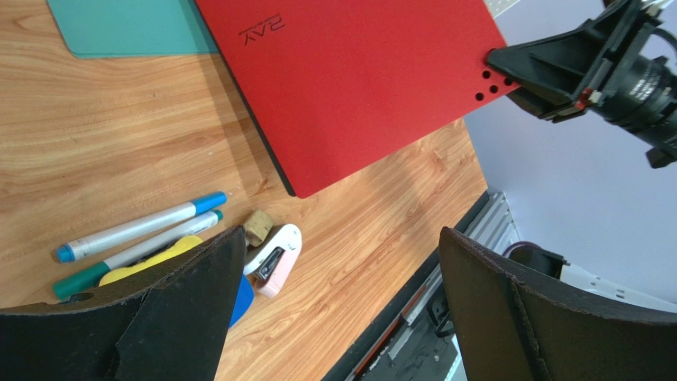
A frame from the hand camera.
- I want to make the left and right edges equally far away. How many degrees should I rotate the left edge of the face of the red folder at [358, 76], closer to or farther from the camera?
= 0°
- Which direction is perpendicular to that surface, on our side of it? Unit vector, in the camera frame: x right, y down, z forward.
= (-0.06, 0.02, -1.00)
